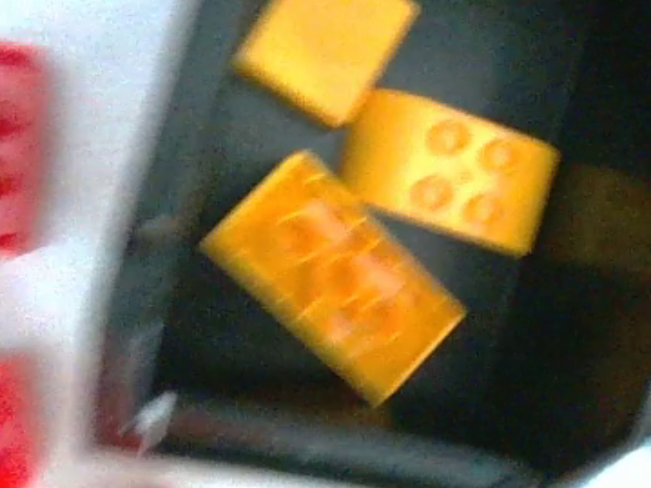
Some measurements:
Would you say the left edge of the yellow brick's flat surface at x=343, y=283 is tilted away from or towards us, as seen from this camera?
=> towards
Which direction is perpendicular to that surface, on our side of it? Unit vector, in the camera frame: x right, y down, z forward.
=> [0.13, 0.09, -0.99]
